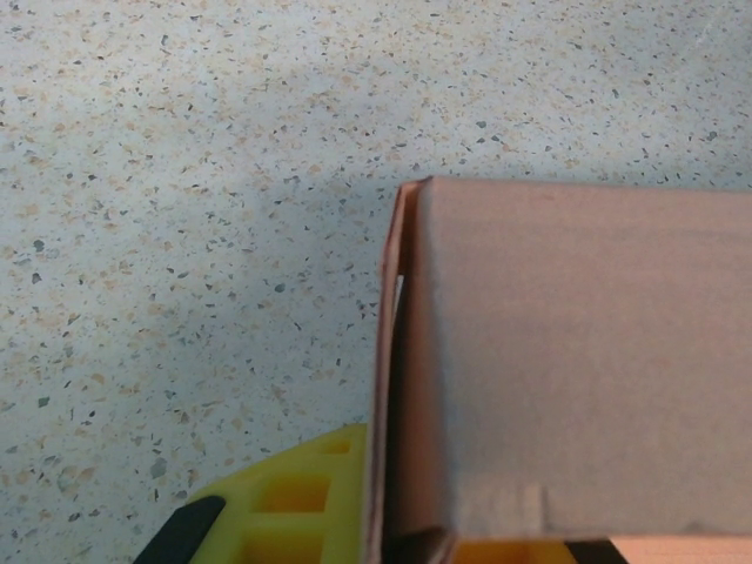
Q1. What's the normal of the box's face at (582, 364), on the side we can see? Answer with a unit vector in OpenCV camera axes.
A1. x=0.02, y=-0.44, z=-0.90

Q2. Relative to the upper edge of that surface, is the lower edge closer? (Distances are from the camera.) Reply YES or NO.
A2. YES

